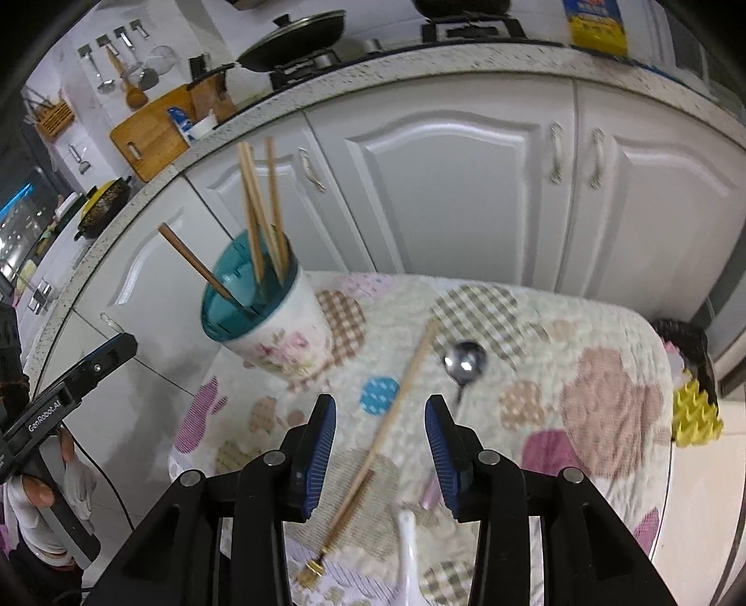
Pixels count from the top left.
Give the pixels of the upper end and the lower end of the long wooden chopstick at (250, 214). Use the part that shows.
(242, 145) and (262, 284)
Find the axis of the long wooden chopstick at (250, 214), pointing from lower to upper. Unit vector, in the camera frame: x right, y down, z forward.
(0.01, -0.84, -0.54)
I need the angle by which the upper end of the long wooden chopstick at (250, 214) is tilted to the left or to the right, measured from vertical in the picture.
8° left
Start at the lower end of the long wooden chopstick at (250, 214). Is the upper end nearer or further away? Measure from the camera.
Nearer
